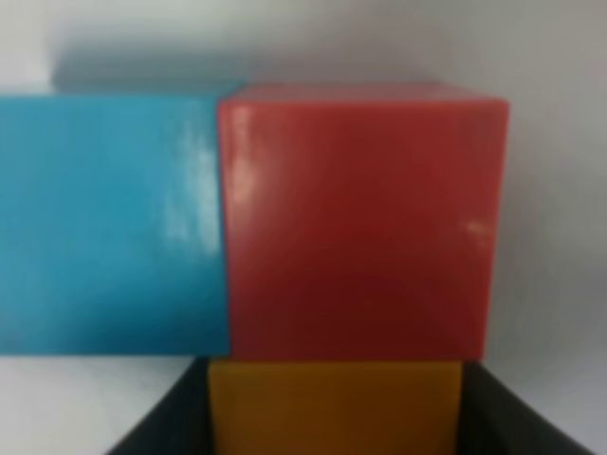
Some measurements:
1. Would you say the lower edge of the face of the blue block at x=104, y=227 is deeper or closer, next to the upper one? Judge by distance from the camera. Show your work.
Normal (right, down, forward): (-0.02, 0.28, -0.96)
Result: deeper
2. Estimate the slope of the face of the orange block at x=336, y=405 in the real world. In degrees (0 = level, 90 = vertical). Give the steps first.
Normal (right, down, forward): (-0.01, 0.28, -0.96)
Up: (-0.02, 0.27, -0.96)
Result: 1°
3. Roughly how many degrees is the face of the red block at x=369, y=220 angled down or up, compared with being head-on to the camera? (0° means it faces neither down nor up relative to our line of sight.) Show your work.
Normal (right, down, forward): (0.00, 0.31, -0.95)
Result: down by 18°
